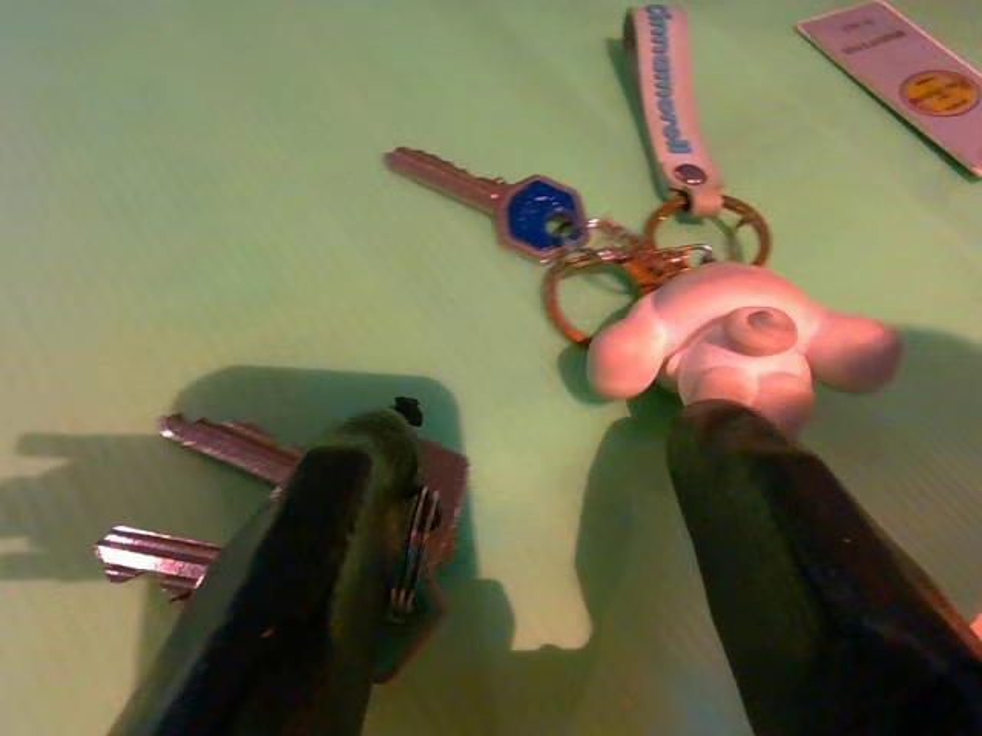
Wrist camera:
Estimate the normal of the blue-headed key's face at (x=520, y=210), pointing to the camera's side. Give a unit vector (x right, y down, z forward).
x=0.12, y=-0.40, z=-0.91
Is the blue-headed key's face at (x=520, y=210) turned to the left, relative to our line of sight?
no
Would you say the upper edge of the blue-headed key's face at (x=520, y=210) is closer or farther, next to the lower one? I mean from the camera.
farther
